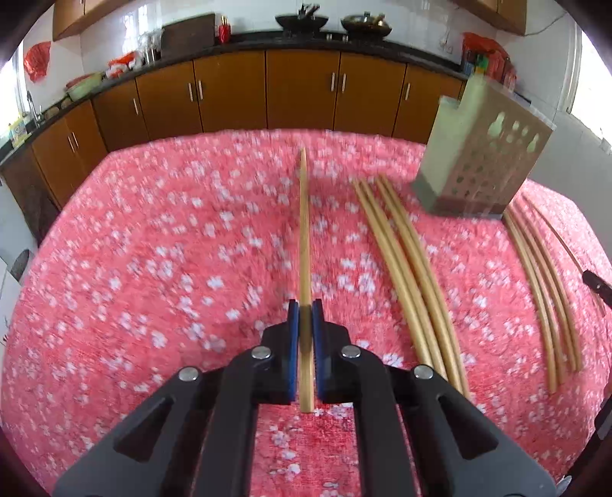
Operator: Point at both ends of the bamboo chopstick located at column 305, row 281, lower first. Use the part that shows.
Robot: column 306, row 412 and column 303, row 148
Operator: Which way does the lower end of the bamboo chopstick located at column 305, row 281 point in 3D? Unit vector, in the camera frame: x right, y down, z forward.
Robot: (0.01, 0.76, -0.65)
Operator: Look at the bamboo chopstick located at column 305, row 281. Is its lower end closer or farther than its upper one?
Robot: closer
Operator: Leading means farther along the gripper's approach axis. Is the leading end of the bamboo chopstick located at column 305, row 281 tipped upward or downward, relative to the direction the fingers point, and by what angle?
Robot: upward by 35°
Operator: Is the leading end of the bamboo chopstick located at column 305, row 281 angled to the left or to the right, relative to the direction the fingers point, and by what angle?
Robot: 0°
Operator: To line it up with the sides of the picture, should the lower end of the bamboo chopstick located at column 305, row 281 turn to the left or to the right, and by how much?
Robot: turn it to the left by 1°
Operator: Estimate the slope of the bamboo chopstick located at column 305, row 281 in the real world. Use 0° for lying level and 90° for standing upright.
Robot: 2°
